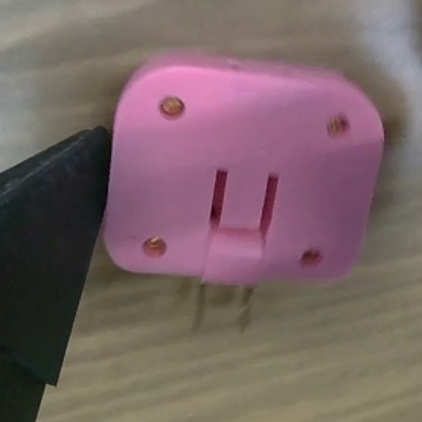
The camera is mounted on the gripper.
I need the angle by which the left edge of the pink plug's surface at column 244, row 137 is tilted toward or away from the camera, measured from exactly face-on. 3° toward.
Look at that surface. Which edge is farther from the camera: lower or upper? Lower.
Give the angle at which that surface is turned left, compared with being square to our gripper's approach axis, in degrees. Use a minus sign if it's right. -9
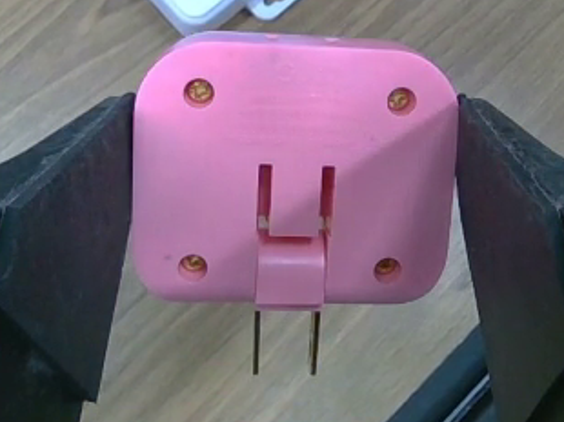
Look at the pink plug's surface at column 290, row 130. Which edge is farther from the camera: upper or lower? Lower.
